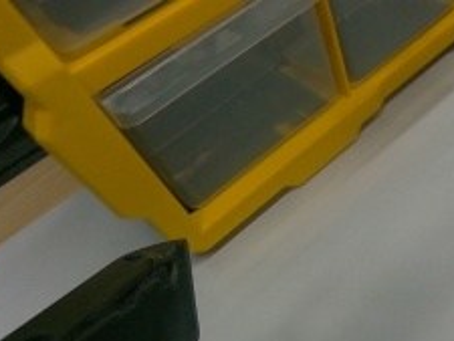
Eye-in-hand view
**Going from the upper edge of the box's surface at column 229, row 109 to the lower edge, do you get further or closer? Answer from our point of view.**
Further

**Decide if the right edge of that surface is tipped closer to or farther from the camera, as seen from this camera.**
Farther from the camera

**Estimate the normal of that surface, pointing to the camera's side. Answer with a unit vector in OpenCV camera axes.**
[0.55, 0.44, -0.71]

